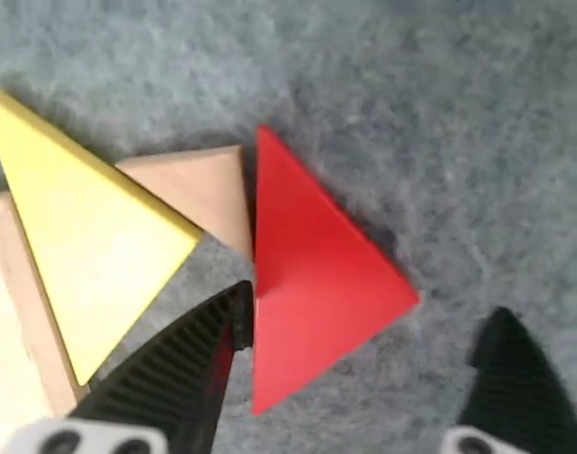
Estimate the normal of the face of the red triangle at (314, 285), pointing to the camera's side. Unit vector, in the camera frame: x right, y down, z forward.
x=-0.02, y=0.33, z=-0.95

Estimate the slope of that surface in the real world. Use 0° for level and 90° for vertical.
2°

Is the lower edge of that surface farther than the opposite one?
yes

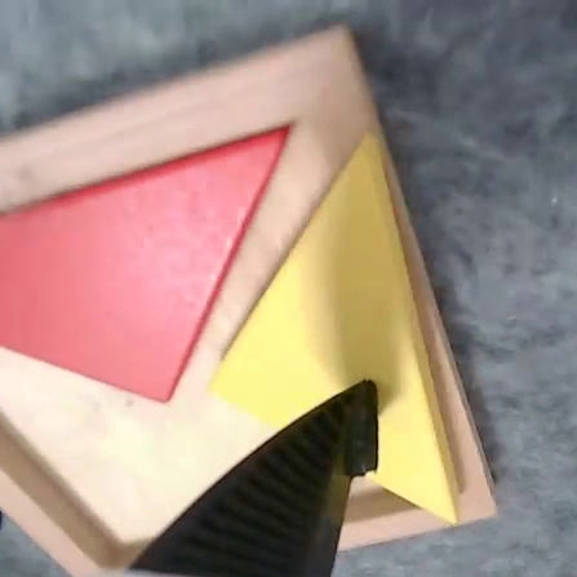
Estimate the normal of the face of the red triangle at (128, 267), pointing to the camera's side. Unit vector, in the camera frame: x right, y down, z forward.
x=-0.18, y=0.50, z=-0.85

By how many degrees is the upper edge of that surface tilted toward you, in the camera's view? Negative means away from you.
31

